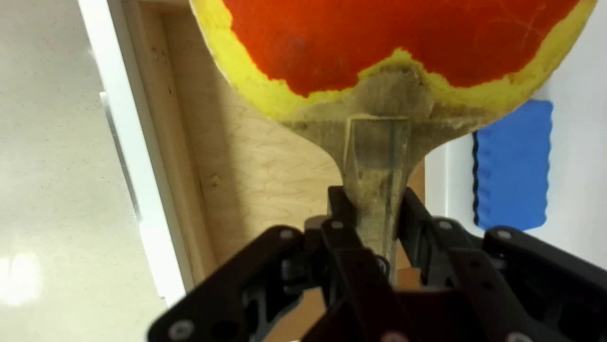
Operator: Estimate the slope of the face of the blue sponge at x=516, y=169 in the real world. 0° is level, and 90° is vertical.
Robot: 3°.
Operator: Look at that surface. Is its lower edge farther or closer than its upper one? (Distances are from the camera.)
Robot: Farther.
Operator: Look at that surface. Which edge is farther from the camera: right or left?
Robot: Right.
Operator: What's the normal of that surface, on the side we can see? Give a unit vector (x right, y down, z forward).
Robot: x=0.12, y=0.30, z=-0.94
